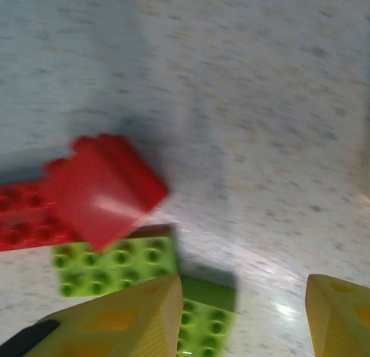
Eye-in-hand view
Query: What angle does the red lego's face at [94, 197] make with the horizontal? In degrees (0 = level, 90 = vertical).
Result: 1°.
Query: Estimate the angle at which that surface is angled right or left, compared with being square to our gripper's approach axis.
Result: Left by 1°.
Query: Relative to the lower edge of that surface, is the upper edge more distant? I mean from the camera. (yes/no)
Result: No.
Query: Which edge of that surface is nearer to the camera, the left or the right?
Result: The right edge.
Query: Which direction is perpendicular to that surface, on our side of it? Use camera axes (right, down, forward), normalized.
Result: (-0.21, 0.21, -0.96)
